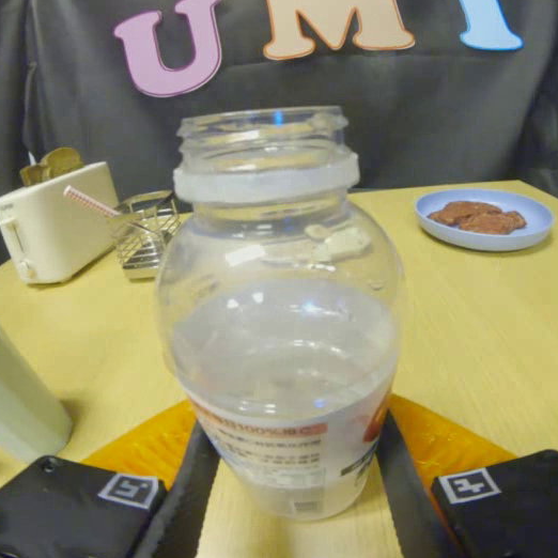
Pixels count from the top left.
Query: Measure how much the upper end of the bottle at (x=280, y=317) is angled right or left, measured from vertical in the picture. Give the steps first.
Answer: Ends: upper (x=258, y=110); lower (x=311, y=519)
Result: Left by 7°
